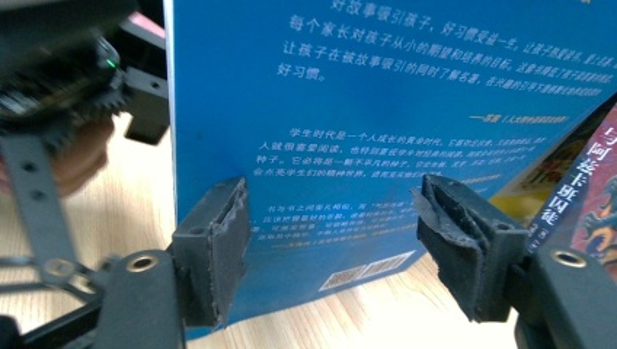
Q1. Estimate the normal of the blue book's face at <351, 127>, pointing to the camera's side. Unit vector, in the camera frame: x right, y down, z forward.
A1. x=0.31, y=0.71, z=-0.63

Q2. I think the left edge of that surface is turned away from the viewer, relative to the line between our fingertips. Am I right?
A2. no

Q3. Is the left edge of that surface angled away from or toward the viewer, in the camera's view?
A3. toward the viewer

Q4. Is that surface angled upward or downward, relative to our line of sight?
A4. downward

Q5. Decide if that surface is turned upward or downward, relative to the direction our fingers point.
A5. downward

